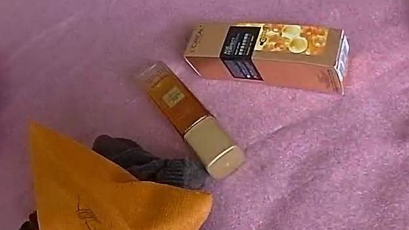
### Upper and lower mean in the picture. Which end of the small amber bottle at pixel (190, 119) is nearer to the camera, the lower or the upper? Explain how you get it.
Ends: lower (232, 172); upper (146, 68)
Axis, upper to lower (right, down, forward): [0.51, 0.61, -0.60]
Result: Lower.

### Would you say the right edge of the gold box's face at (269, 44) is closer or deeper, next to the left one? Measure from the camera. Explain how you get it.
Normal (right, down, forward): [-0.44, -0.44, -0.78]
Result: Closer.

